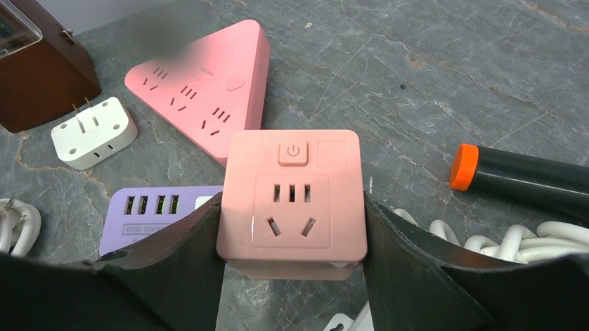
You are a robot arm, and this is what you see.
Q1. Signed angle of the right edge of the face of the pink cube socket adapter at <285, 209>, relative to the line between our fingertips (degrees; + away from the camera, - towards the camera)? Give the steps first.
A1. Normal (right, down, forward): [-0.04, -0.43, -0.90]
Line between the fingertips: [1.00, 0.00, -0.01]
Result: -2

